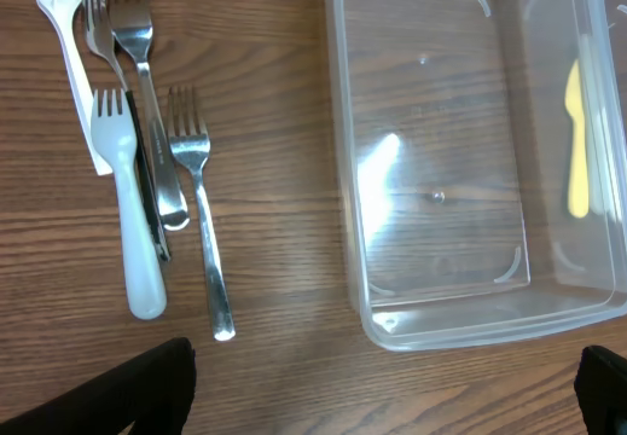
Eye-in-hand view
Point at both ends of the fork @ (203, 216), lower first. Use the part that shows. (227, 339) and (179, 87)
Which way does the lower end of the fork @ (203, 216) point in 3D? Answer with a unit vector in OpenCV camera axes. x=0.19, y=0.98, z=-0.08
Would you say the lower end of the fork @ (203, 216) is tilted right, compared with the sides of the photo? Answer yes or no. Yes
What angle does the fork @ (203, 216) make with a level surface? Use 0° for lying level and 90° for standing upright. 2 degrees
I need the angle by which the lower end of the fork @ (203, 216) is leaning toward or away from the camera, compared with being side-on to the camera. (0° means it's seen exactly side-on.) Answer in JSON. {"direction": "toward", "degrees": 8}
